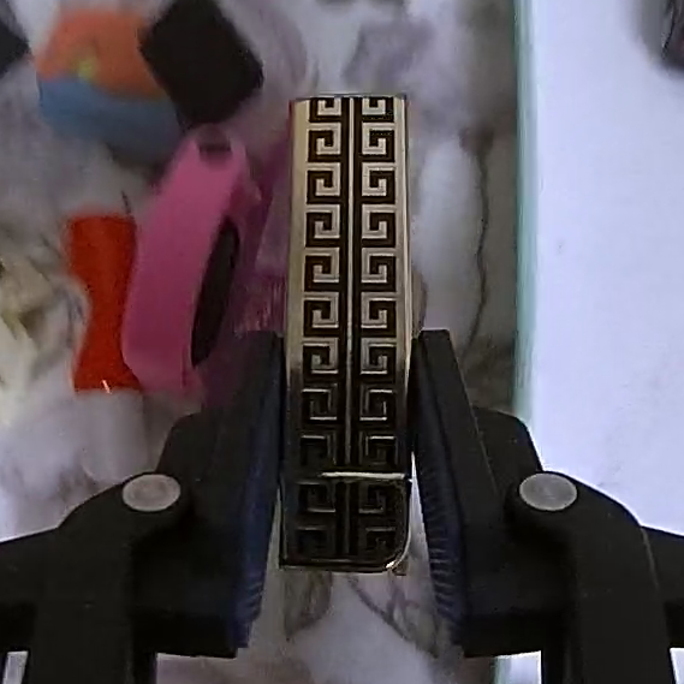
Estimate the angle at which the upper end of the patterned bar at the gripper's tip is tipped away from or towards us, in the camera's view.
4 degrees away from us
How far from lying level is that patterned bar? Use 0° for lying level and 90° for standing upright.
7 degrees
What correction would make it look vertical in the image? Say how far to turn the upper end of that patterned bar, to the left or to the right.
Turn it 1 degree to the left
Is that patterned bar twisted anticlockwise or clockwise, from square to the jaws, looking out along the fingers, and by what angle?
2 degrees clockwise
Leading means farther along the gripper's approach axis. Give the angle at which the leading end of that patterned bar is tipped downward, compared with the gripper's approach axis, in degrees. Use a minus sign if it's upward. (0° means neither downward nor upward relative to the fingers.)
-58
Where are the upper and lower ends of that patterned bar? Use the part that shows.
column 354, row 95 and column 342, row 571
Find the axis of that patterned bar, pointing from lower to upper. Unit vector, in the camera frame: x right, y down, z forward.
x=0.02, y=-1.00, z=0.05
